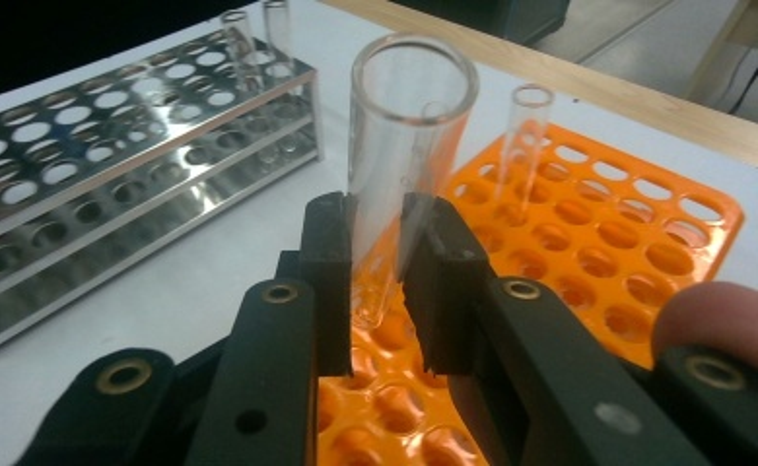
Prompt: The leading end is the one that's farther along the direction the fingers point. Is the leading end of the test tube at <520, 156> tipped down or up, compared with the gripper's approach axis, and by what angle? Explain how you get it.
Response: Ends: lower <506, 223>; upper <534, 84>
Axis, upper to lower (right, down, forward): (0.14, 0.53, 0.84)
Fingers: (-0.08, -0.31, 0.95)
Result: Down by 50°.

